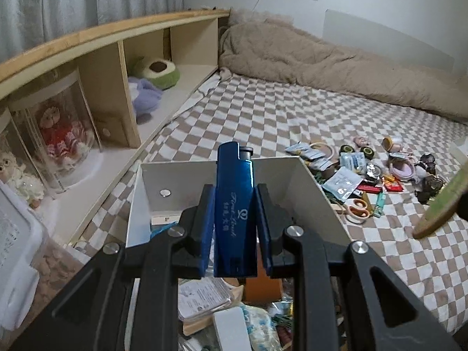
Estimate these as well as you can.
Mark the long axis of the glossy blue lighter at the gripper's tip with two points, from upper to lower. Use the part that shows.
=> (x=234, y=141) and (x=236, y=277)
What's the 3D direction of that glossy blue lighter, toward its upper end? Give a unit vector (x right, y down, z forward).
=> x=-0.01, y=-0.91, z=0.41
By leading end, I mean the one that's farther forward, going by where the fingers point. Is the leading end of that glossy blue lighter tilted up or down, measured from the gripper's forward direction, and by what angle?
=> up by 40°
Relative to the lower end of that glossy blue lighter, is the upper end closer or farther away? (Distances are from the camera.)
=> farther away
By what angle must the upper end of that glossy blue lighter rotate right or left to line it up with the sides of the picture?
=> turn it right by 1°
